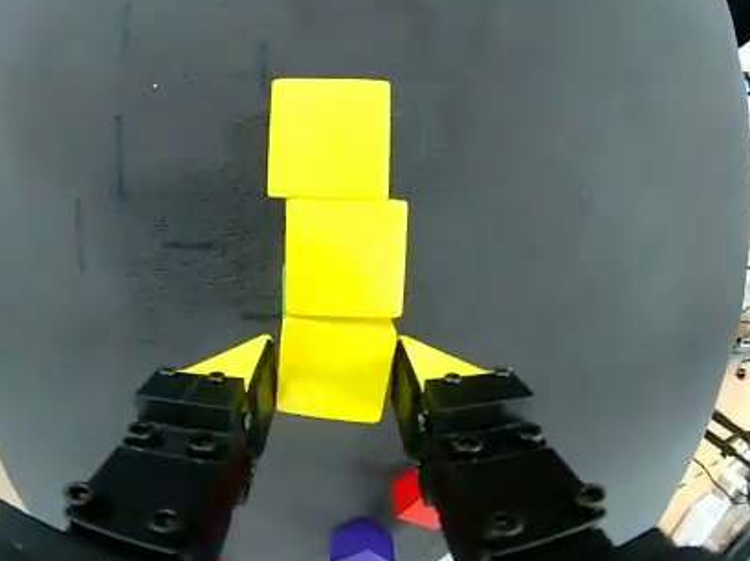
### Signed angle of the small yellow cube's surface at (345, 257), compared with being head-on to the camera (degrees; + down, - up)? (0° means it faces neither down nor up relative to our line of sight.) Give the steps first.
Normal (right, down, forward): [0.07, 0.23, -0.97]
Result: 10

